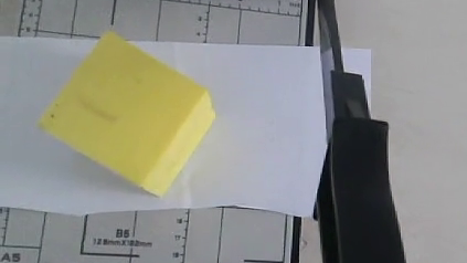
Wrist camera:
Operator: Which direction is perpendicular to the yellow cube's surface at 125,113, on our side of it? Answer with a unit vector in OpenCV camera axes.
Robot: [-0.09, -0.22, -0.97]
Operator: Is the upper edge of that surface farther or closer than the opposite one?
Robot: Farther.
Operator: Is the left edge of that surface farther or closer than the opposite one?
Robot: Farther.
